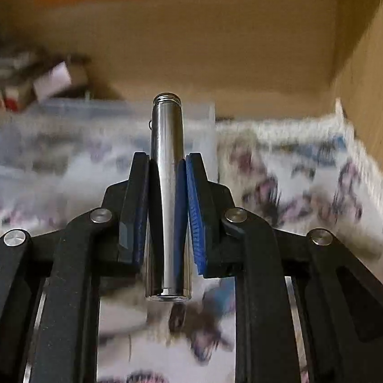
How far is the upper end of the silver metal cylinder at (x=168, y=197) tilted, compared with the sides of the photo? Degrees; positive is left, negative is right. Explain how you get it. Ends: upper (x=166, y=93); lower (x=169, y=300)
Result: 1
